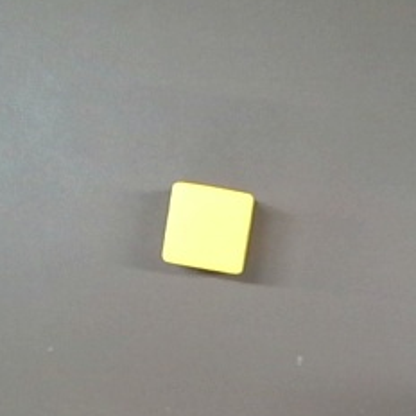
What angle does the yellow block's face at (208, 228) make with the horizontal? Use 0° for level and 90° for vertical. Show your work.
Normal (right, down, forward): x=-0.06, y=-0.06, z=-1.00
Up: x=-0.07, y=-0.07, z=-1.00
Result: 1°
